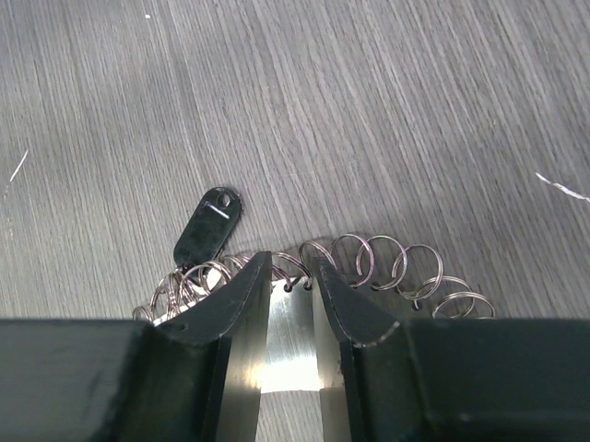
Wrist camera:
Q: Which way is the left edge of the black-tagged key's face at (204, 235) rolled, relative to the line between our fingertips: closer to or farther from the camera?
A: farther
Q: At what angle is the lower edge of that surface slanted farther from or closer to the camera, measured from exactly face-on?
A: closer by 4°
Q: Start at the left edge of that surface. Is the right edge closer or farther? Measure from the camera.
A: closer
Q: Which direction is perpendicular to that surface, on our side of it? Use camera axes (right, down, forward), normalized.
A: x=-0.30, y=-0.09, z=-0.95
